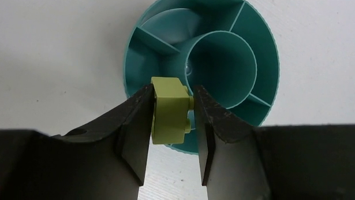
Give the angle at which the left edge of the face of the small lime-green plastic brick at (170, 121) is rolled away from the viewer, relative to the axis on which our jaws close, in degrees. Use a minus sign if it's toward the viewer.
-11
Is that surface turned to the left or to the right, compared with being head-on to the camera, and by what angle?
to the right by 10 degrees
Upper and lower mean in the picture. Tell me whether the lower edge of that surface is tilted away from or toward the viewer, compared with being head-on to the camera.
away from the viewer
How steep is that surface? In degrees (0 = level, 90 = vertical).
19 degrees
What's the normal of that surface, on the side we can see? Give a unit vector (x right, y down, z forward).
(0.18, 0.44, -0.88)
